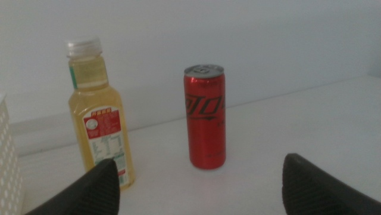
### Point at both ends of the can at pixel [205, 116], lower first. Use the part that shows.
[206, 169] and [204, 65]

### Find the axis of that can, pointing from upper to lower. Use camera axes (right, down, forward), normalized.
x=0.04, y=0.89, z=0.45

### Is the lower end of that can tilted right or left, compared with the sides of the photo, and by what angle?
1° right

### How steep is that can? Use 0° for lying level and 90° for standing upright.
87°

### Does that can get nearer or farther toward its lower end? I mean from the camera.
farther

